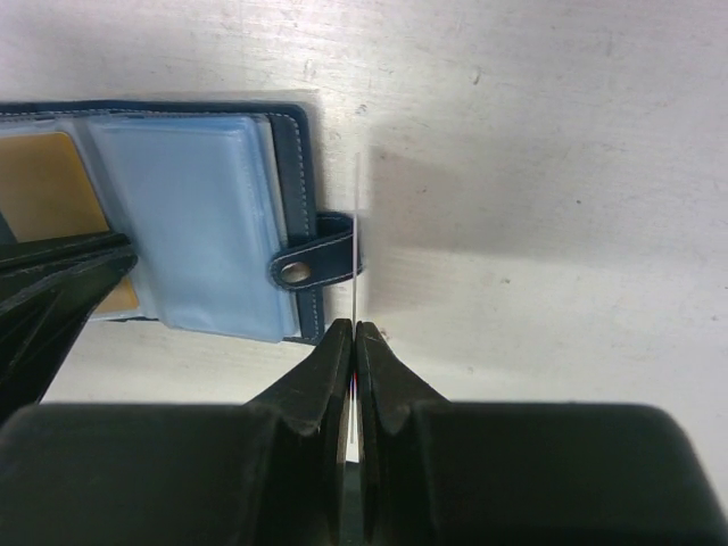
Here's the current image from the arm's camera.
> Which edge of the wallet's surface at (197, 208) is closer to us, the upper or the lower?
upper
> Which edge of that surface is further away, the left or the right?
left
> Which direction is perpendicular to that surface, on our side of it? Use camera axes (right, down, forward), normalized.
(-0.19, 0.54, -0.82)
